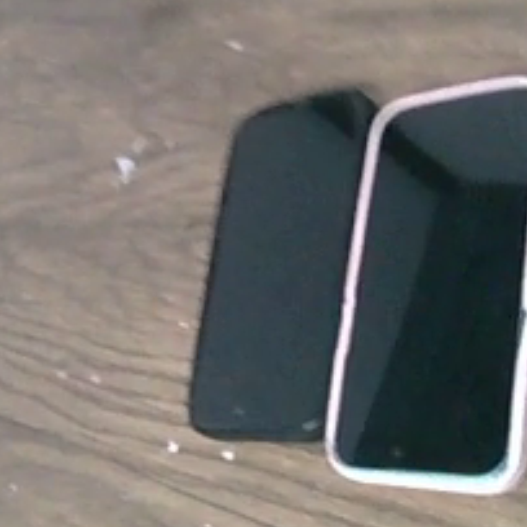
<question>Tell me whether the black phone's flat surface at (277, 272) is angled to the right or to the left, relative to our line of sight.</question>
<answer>Left</answer>
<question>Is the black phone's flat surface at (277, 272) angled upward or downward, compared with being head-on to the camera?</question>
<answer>Up</answer>
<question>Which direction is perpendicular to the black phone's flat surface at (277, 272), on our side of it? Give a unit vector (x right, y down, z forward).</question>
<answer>x=-0.62, y=-0.34, z=-0.71</answer>
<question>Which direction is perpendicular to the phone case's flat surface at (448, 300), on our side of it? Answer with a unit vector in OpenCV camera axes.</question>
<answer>x=-0.61, y=-0.33, z=-0.72</answer>
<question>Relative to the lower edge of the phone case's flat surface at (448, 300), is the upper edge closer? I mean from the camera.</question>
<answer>No</answer>
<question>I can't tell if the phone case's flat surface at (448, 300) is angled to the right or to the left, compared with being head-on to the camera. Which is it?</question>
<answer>Left</answer>
